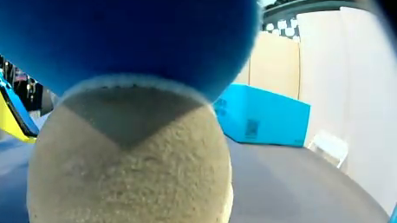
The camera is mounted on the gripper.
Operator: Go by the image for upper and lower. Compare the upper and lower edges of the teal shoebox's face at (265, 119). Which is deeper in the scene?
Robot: lower
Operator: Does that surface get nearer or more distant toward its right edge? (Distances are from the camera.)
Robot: more distant
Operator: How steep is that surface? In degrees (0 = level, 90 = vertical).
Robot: 88°
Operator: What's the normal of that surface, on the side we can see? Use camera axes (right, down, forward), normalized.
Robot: [0.34, 0.20, -0.92]
